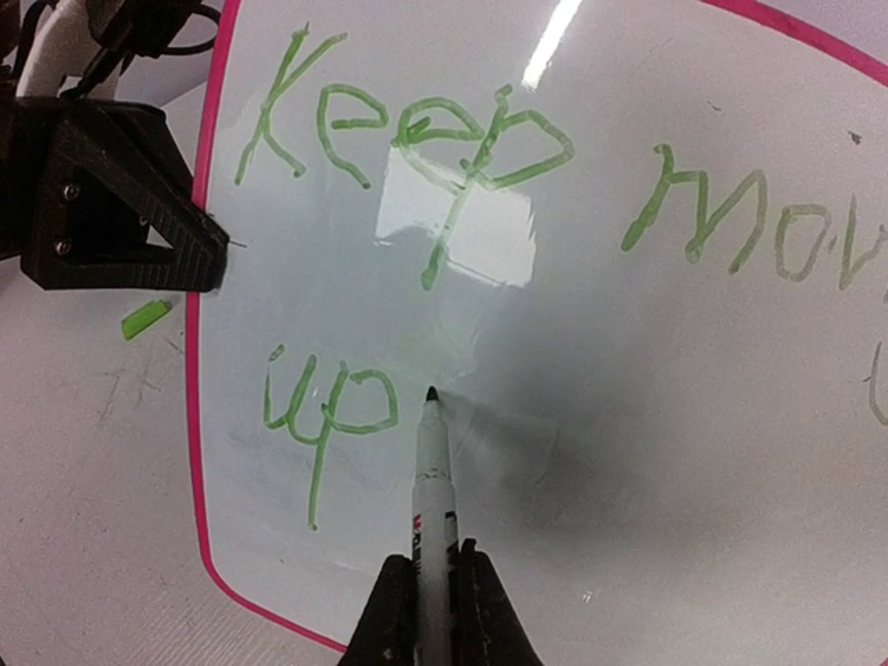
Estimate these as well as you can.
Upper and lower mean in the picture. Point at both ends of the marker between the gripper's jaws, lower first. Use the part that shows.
(x=437, y=665) and (x=432, y=387)
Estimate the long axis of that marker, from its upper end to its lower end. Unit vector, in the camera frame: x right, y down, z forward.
x=0.03, y=0.48, z=-0.87
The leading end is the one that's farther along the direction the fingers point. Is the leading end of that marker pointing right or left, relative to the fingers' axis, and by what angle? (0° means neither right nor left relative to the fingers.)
1 degree left.
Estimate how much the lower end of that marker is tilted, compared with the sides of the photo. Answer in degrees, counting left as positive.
-1
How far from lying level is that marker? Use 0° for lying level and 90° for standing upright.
27 degrees.
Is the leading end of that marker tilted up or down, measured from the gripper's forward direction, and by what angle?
3 degrees up.
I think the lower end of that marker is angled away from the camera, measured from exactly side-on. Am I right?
Nope.
